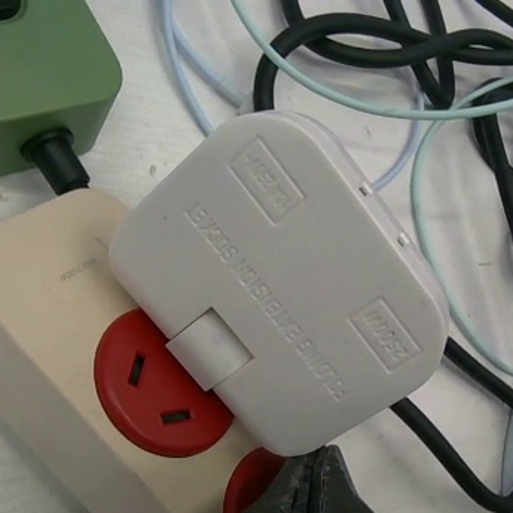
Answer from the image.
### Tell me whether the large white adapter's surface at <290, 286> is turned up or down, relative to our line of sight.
down

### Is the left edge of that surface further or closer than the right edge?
further

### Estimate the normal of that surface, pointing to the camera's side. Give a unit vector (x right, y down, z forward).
[-0.30, 0.21, -0.93]

